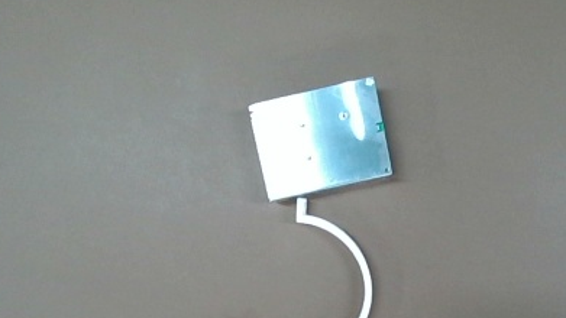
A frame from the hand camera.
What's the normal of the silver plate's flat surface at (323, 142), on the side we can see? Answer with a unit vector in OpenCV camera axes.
[-0.12, -0.07, -0.99]
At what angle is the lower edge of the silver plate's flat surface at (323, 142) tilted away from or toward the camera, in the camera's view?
toward the camera by 5 deg
